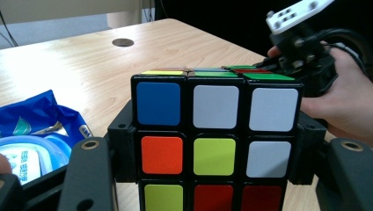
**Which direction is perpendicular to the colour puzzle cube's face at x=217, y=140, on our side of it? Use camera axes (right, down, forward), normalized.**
[-0.04, 0.17, -0.99]

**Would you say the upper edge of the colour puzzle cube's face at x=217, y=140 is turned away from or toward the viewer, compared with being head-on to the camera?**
Toward.

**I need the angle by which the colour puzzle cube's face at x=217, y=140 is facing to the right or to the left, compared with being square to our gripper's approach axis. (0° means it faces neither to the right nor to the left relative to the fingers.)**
2° left.

